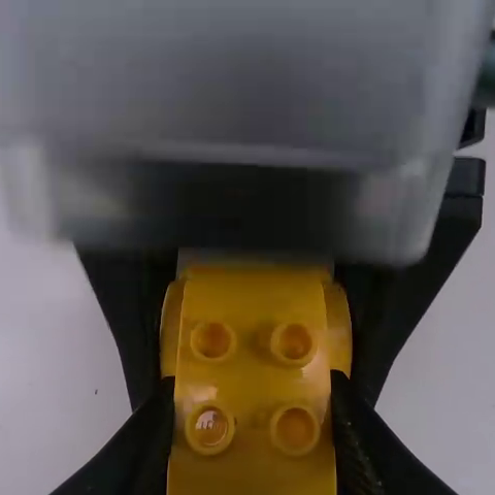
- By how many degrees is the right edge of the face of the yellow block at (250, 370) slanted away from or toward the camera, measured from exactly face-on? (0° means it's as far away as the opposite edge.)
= 1° away
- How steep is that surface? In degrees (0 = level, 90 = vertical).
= 1°
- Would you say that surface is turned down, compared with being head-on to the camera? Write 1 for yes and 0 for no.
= 0
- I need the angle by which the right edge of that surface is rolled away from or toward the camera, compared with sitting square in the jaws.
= 1° away
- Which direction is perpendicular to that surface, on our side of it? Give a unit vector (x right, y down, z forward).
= x=0.01, y=-0.43, z=-0.90
